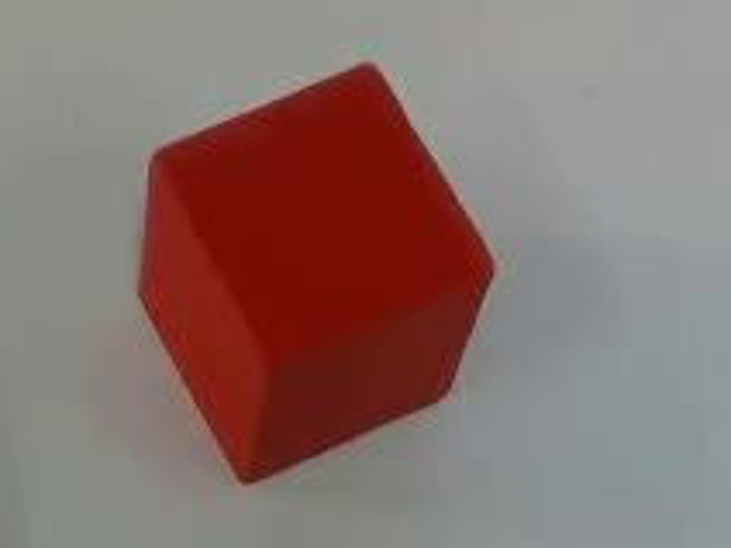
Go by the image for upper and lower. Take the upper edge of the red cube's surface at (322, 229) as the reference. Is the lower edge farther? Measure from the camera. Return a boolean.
false

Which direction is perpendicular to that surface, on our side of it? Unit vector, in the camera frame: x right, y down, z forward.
[0.13, -0.56, -0.82]

